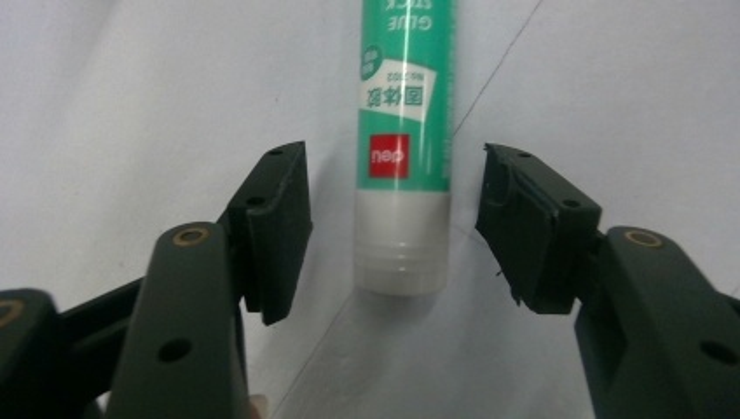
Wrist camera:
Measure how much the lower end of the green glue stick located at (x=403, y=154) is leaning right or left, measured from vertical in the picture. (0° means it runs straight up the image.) Left by 1°
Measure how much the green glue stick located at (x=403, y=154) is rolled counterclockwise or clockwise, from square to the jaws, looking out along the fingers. 0°
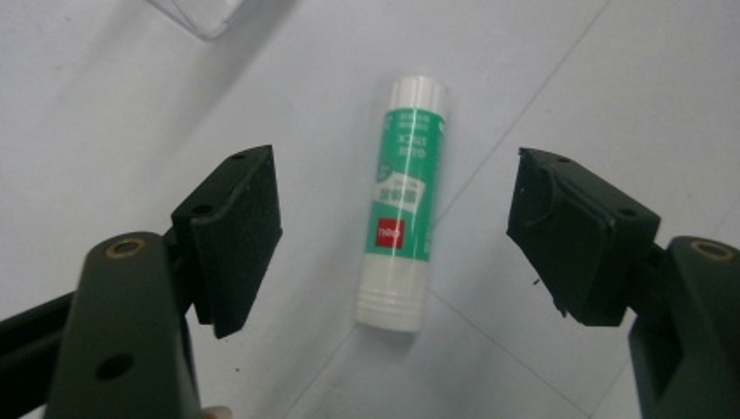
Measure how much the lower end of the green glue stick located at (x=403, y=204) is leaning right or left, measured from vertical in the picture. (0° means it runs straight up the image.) Left by 7°
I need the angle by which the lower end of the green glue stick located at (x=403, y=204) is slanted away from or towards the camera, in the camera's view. Towards the camera by 11°
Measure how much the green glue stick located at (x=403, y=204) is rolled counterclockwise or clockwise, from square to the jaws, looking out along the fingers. Clockwise by 9°
